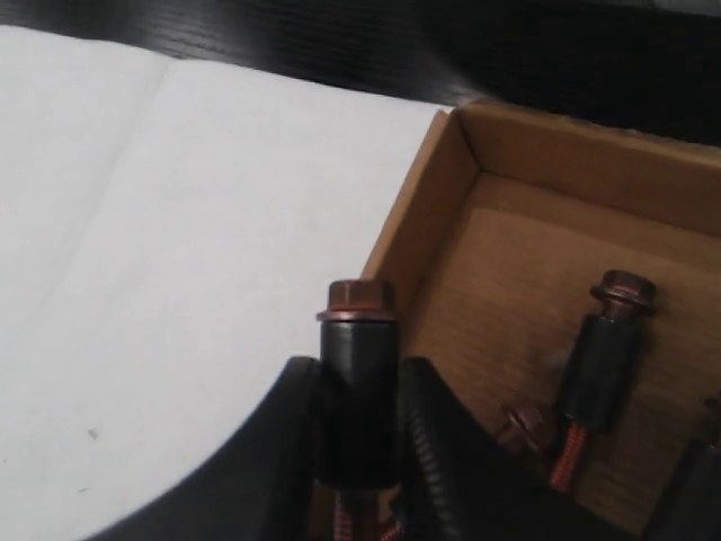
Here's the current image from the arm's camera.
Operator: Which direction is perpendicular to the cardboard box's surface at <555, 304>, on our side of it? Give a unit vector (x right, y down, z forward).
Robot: (-0.28, -0.31, -0.91)
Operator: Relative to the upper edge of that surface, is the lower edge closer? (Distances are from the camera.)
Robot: yep
